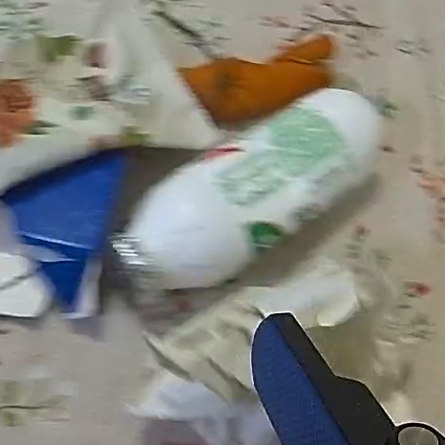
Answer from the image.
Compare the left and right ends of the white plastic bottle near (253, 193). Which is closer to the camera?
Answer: left
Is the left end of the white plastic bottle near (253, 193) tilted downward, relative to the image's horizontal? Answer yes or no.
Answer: yes
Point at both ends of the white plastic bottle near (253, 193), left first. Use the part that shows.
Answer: (127, 274) and (376, 109)
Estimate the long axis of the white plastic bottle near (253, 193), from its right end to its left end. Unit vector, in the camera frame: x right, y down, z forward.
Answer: (-0.77, 0.50, -0.40)
